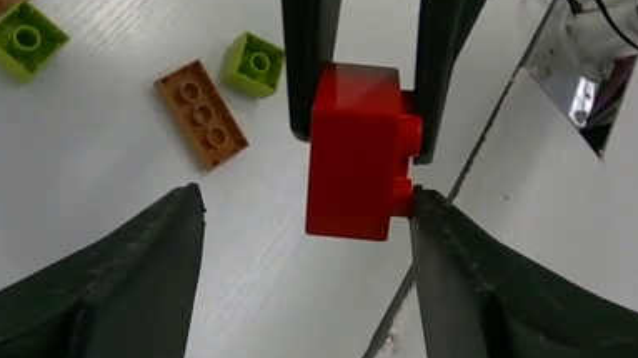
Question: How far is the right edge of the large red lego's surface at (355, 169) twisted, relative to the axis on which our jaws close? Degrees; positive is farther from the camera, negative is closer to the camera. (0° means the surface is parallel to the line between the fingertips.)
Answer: -4

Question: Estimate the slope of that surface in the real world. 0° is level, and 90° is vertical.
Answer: 51°

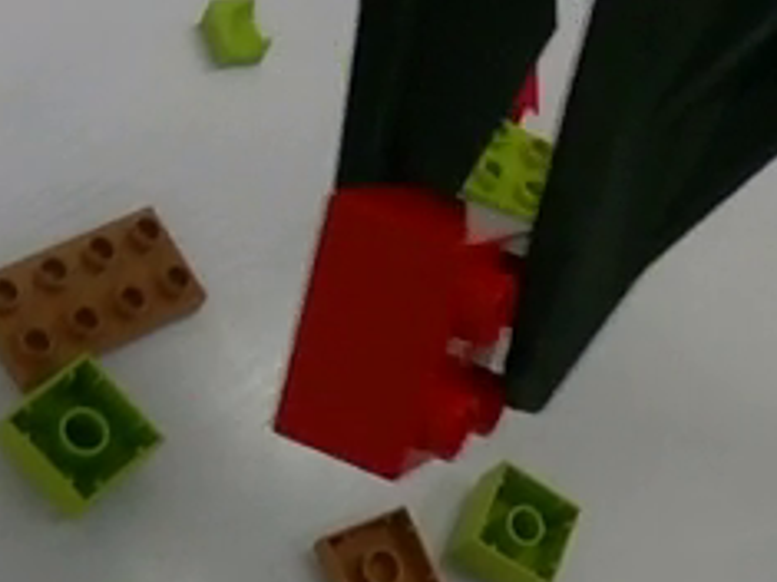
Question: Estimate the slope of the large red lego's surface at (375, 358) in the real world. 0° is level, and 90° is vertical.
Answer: 50°

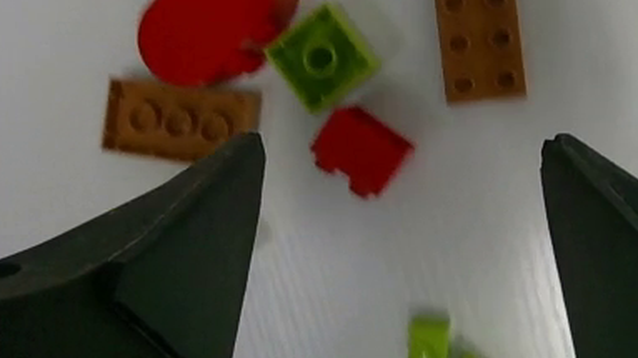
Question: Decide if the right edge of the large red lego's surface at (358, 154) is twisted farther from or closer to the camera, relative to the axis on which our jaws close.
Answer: Closer

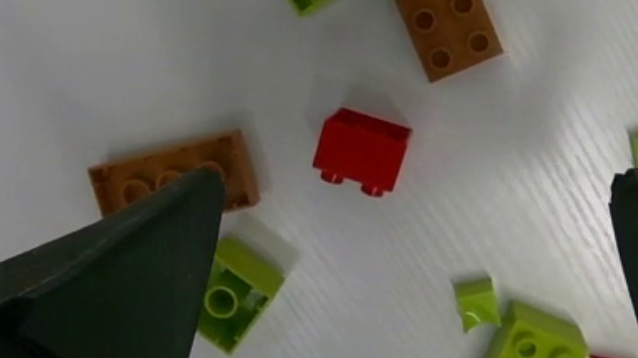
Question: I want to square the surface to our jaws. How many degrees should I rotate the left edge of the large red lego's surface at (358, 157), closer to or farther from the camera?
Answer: Turn it 3° closer to the camera

